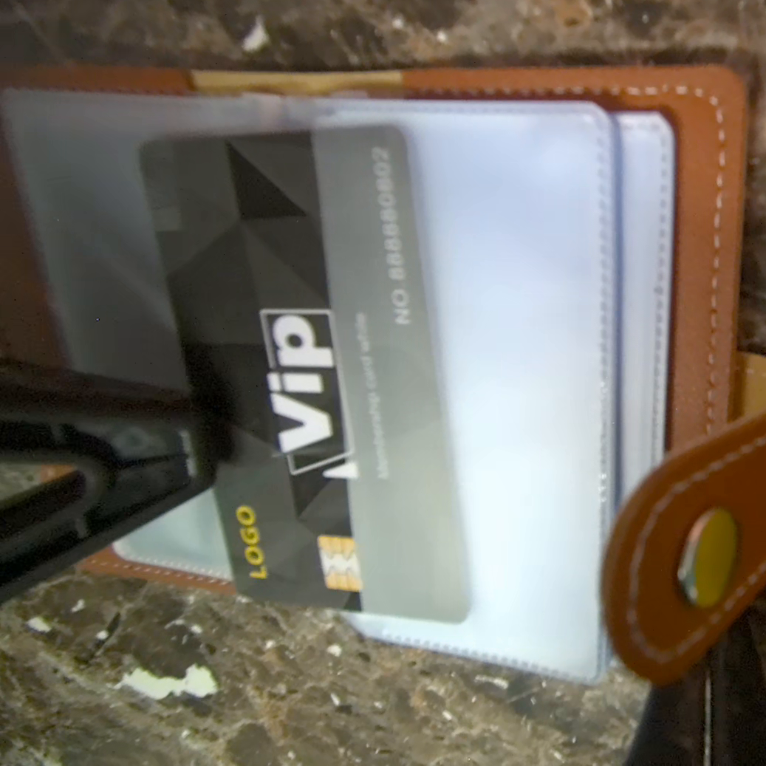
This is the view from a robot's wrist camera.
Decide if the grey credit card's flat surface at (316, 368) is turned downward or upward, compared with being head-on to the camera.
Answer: Downward.
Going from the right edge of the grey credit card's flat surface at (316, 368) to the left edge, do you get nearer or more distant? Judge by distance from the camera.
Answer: More distant.
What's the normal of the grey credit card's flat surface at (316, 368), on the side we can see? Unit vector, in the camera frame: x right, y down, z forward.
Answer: [-0.64, 0.27, -0.72]
